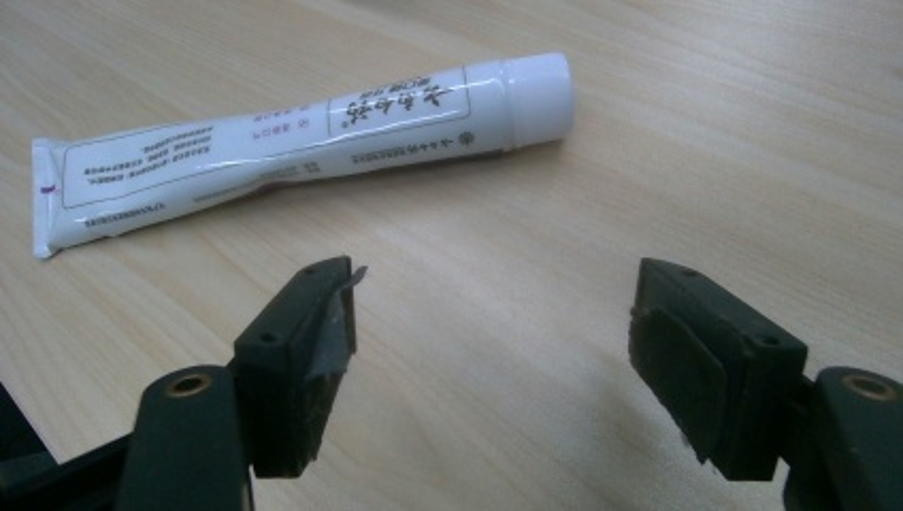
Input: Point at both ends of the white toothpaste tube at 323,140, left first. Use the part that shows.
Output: 11,207 and 571,88
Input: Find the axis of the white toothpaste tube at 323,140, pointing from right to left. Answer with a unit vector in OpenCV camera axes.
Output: x=-0.97, y=0.16, z=0.16
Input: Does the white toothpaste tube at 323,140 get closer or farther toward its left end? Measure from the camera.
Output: Farther.
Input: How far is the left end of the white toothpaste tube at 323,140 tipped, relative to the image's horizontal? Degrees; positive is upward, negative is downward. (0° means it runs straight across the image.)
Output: -12
